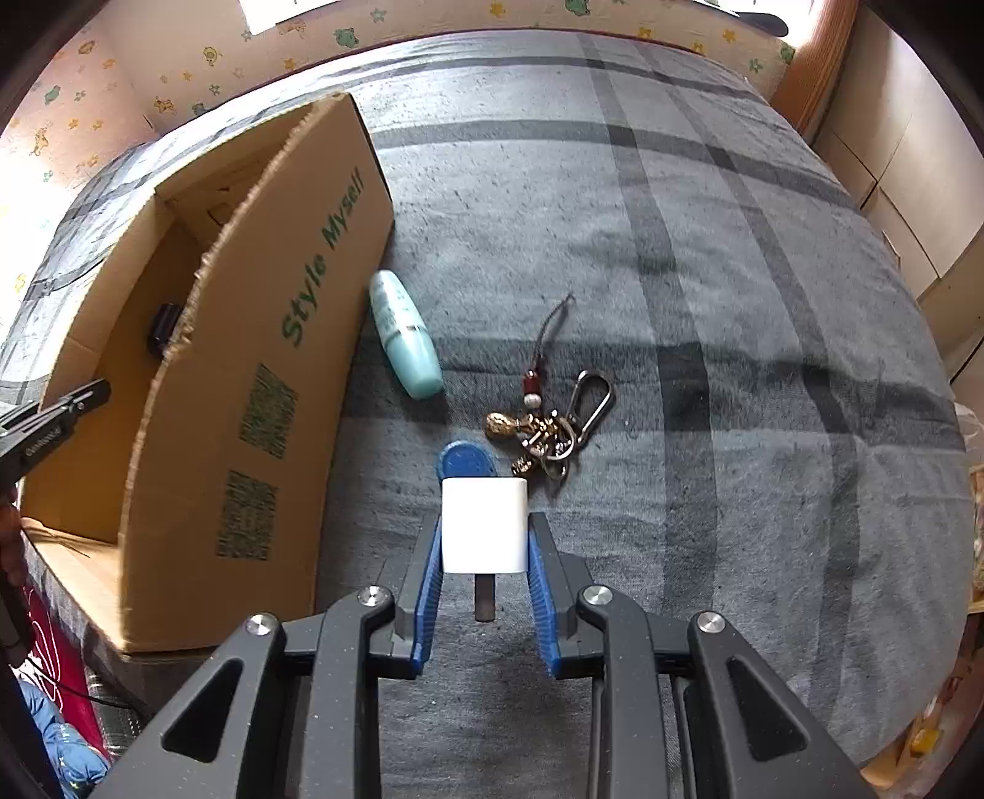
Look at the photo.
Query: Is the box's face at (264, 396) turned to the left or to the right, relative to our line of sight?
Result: to the right
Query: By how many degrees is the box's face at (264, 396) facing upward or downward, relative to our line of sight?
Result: 2 degrees upward
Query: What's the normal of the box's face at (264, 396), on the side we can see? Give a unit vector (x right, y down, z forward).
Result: x=0.99, y=0.00, z=-0.14
